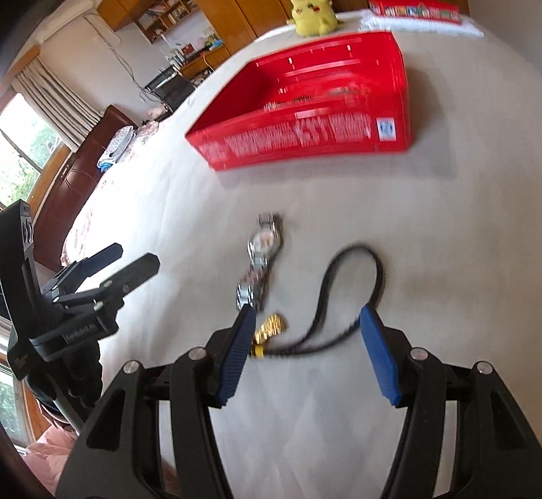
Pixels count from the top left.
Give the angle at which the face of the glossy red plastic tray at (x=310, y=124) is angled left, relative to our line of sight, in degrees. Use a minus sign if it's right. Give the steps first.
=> Normal (right, down, forward): (-0.27, 0.90, -0.35)
Result: 15
